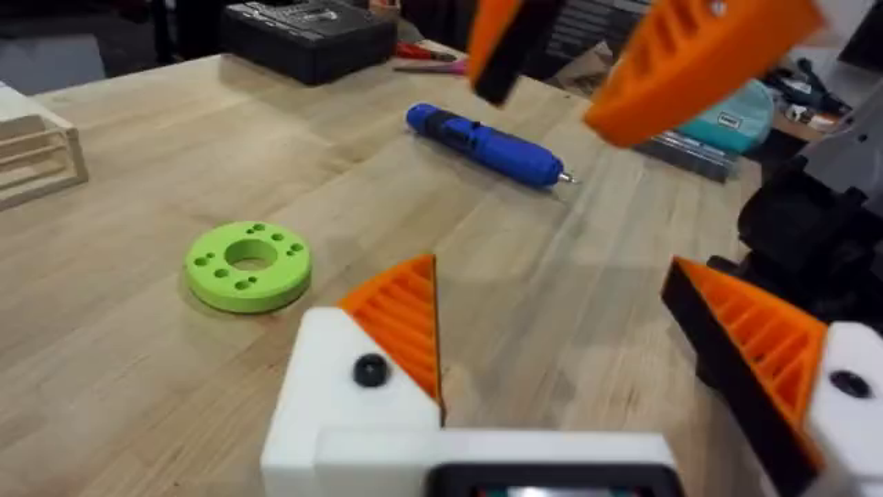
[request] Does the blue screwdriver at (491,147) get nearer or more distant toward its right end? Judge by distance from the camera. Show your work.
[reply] Ends: right (574,184); left (408,111)
Axis, left to right (right, down, forward): (0.83, 0.44, -0.33)
Result: Nearer
